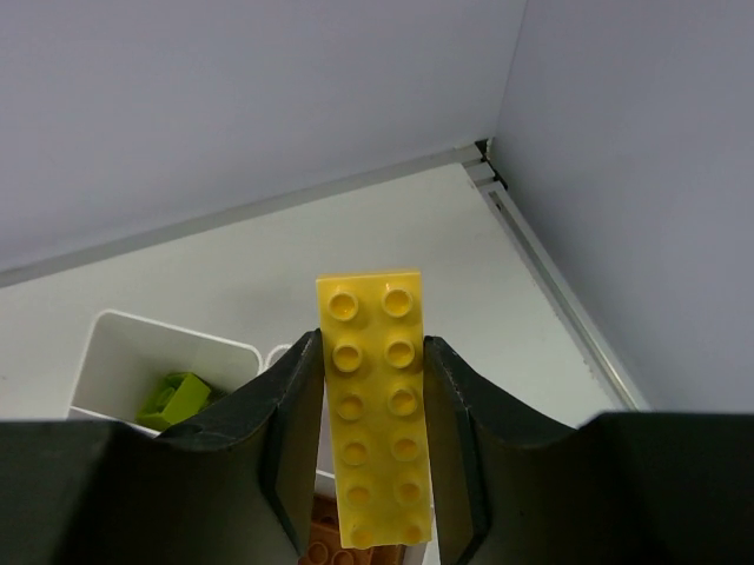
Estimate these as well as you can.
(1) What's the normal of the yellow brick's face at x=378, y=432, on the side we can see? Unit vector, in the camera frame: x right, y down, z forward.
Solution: (0.02, 0.11, -0.99)
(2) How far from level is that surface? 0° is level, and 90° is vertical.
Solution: 38°.
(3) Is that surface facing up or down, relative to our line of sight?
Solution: Down.
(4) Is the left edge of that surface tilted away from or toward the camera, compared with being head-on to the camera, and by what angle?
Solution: 2° toward the camera.
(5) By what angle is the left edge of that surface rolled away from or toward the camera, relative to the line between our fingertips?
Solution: 2° toward the camera.
